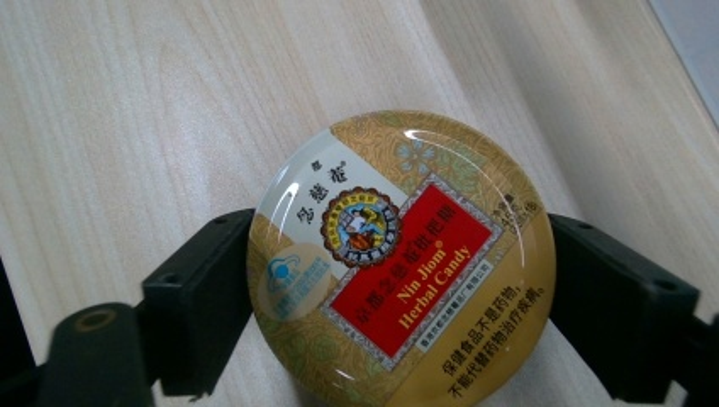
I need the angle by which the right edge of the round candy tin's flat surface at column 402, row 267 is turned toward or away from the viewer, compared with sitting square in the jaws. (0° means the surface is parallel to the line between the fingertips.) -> 2 degrees toward the viewer
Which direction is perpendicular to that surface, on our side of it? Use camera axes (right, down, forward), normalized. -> x=-0.03, y=-0.09, z=-1.00
